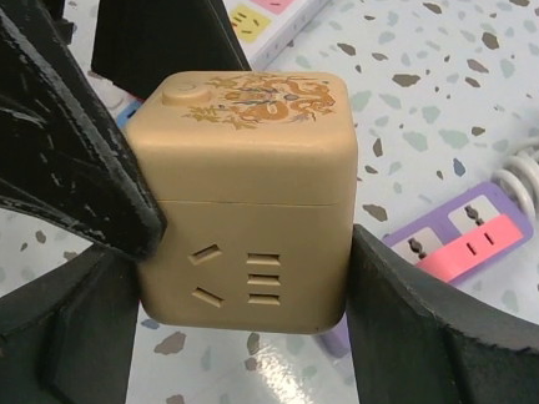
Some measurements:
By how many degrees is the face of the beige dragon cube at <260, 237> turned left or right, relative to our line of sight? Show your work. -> Normal (right, down, forward): [-0.06, 0.52, -0.85]
Result: Left by 5 degrees
